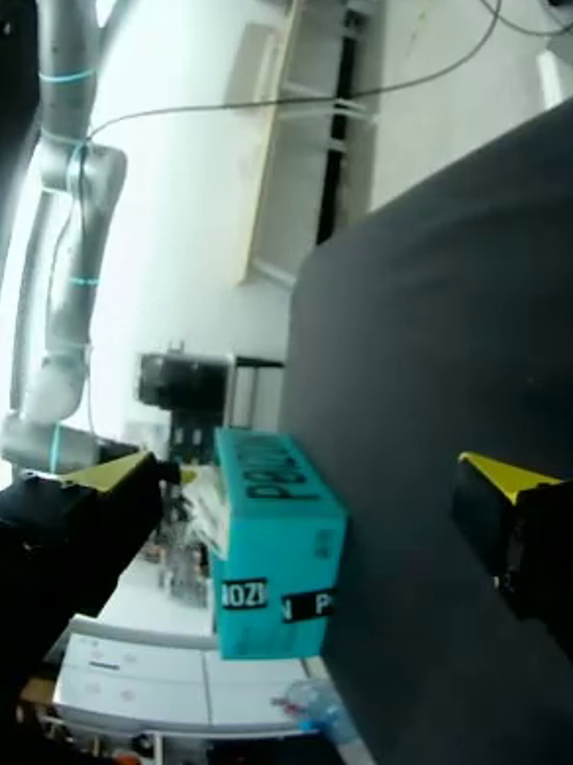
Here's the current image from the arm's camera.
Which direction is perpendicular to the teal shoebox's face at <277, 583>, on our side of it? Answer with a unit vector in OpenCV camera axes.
x=0.23, y=0.15, z=-0.96
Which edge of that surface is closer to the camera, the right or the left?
Left
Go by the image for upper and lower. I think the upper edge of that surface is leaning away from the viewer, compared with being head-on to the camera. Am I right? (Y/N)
N
